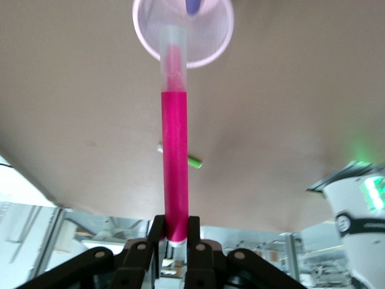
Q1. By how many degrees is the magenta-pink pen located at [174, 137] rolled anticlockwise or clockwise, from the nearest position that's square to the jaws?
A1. 0 degrees

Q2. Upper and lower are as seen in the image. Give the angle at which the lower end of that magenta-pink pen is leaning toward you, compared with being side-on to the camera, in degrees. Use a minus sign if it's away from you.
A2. -10

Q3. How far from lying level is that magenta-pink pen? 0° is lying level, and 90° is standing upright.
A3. 47 degrees

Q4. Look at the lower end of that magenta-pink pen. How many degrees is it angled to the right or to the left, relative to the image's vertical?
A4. 2 degrees right

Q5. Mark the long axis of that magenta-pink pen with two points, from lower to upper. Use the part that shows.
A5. [177, 246] and [171, 26]

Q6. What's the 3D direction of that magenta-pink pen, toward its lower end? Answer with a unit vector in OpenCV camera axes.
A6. (0.02, 0.99, 0.16)

